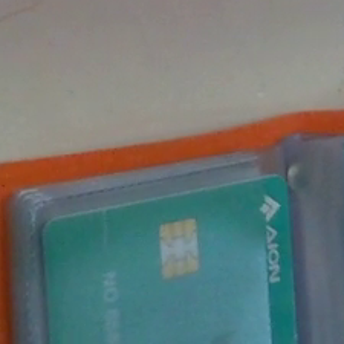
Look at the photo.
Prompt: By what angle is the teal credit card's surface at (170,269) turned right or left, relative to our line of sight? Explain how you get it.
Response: Normal (right, down, forward): [0.44, 0.26, -0.86]
Result: right by 28 deg

